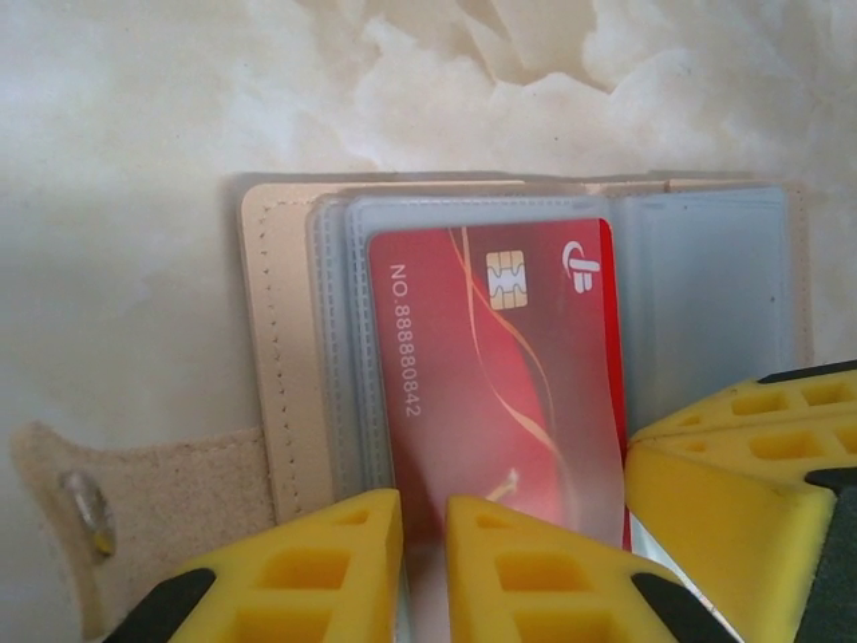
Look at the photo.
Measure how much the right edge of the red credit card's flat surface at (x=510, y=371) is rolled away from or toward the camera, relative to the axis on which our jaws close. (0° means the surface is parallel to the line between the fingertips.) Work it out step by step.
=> Normal (right, down, forward): (0.40, 0.02, -0.92)
Line between the fingertips: (1.00, 0.01, 0.01)
Result: away by 23°
